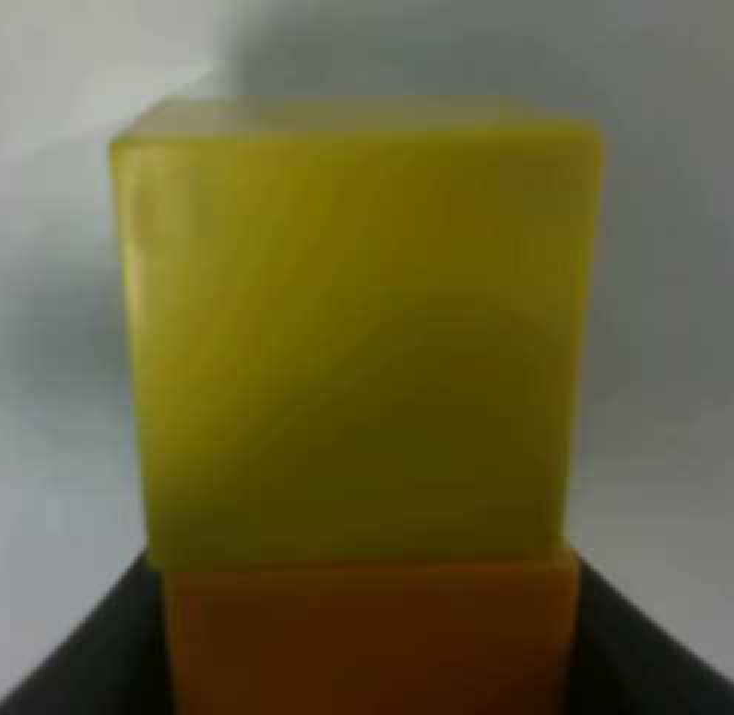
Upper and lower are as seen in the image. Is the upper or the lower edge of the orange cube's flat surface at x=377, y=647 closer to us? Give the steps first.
Normal (right, down, forward): x=0.08, y=0.31, z=-0.95
Result: Upper
